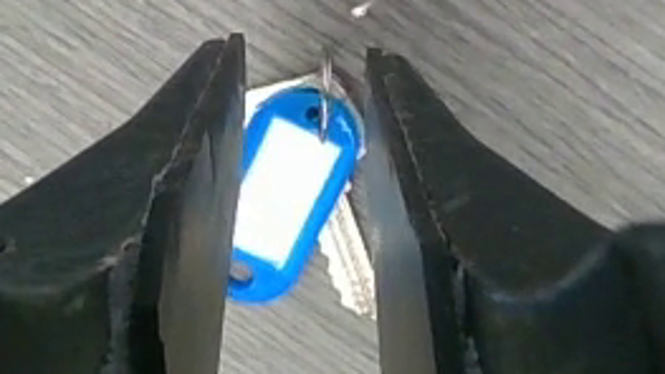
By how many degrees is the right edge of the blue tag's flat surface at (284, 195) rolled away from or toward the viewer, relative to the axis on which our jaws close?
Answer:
6 degrees toward
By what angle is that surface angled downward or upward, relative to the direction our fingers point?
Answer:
37 degrees up
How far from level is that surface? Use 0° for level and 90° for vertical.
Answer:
1 degree
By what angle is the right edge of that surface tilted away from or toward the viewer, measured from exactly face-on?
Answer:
8 degrees toward
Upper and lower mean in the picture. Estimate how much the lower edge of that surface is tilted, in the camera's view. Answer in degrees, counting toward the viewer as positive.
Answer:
-26
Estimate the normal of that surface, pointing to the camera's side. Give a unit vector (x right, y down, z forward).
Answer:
[-0.08, 0.43, -0.90]
